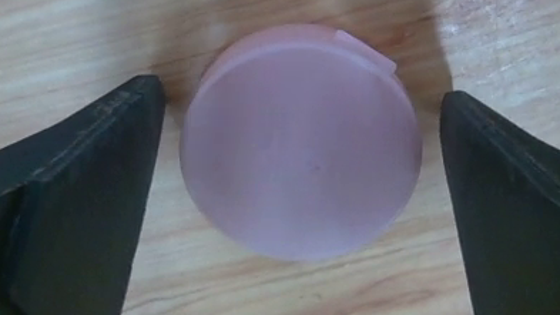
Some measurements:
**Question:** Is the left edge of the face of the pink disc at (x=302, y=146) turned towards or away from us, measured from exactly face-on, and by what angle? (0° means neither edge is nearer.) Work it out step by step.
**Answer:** Normal (right, down, forward): x=-0.04, y=0.45, z=-0.89
Result: 1 deg away

